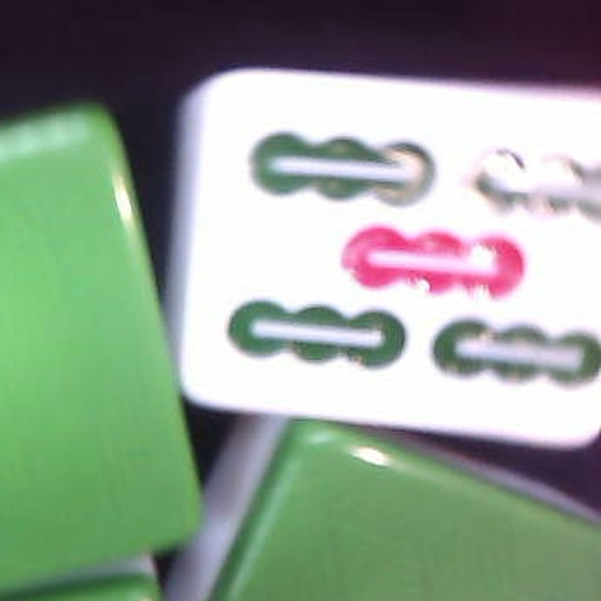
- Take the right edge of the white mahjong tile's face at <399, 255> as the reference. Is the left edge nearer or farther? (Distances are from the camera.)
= nearer
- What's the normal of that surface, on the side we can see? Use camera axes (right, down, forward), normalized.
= [0.30, 0.13, -0.95]
